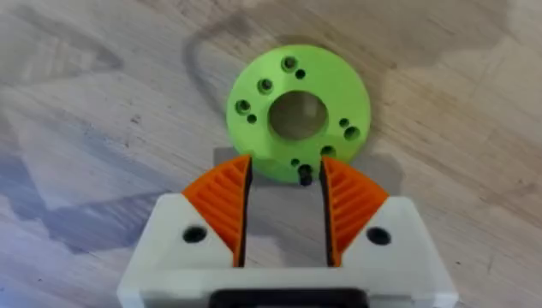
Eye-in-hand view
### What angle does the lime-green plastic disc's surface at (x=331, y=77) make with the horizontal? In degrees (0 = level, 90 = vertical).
3°.

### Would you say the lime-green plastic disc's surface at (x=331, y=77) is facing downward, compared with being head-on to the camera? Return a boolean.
True

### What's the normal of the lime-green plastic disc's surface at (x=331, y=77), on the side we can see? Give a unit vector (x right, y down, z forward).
(-0.06, 0.41, -0.91)

